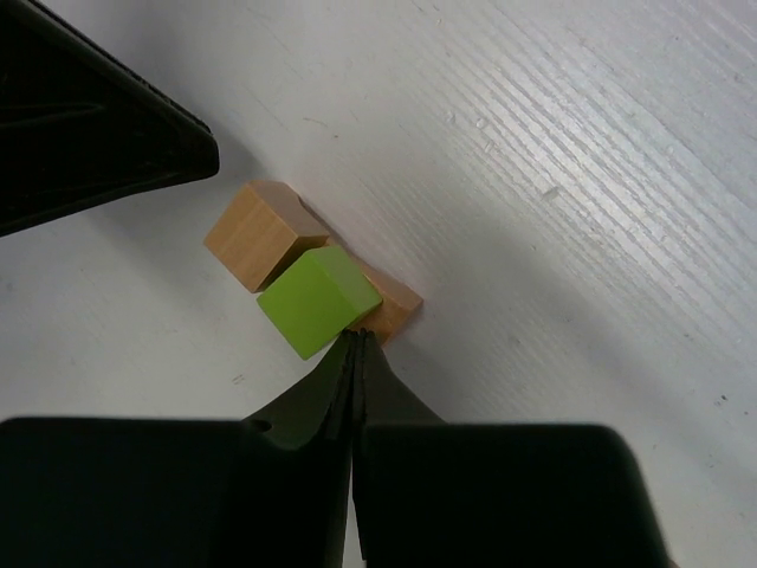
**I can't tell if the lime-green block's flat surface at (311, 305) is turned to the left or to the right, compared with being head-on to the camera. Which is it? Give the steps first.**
Normal (right, down, forward): [-0.28, 0.12, -0.95]
Result: left

